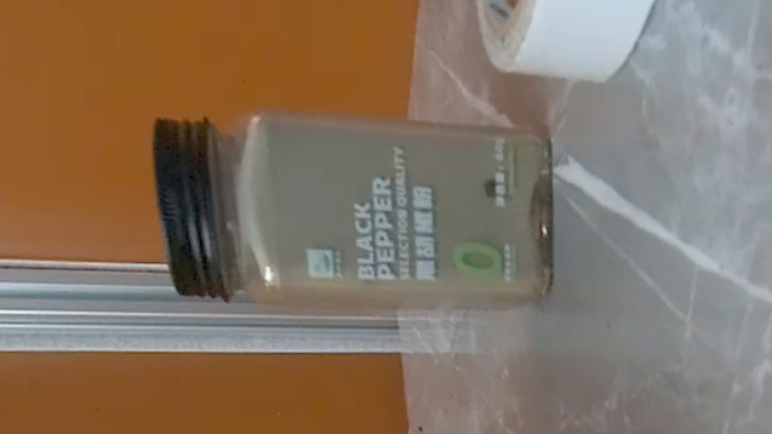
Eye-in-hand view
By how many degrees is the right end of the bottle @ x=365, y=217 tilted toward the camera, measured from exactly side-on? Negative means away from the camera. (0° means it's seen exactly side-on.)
-3
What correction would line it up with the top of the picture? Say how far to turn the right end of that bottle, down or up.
Turn it up by 2°
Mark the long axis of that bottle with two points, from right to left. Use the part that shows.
x=551, y=223 and x=160, y=211
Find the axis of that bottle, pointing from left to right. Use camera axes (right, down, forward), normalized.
(1.00, -0.02, 0.07)
